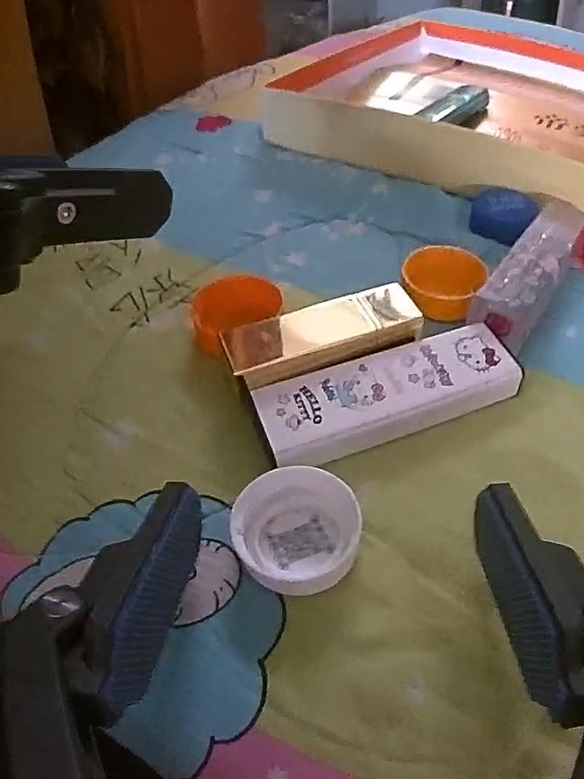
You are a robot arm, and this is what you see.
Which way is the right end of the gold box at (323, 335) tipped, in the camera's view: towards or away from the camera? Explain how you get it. Ends: right (419, 303); left (228, 367)
Axis, left to right (right, down, forward): x=0.92, y=-0.33, z=0.19
Result: away from the camera
